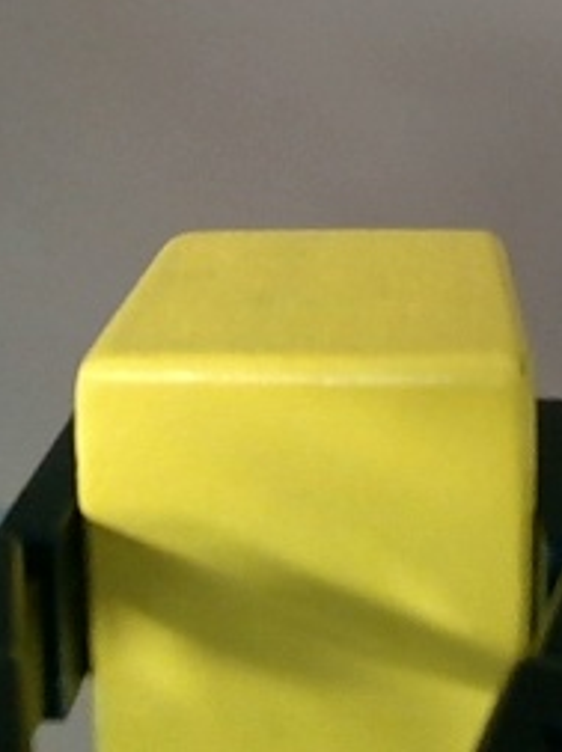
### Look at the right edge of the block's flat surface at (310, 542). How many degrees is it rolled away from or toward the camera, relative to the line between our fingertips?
2 deg toward

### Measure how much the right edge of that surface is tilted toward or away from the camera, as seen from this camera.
7 deg toward

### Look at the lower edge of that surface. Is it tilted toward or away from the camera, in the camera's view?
away

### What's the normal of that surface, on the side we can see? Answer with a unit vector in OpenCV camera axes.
[-0.14, 0.38, -0.92]

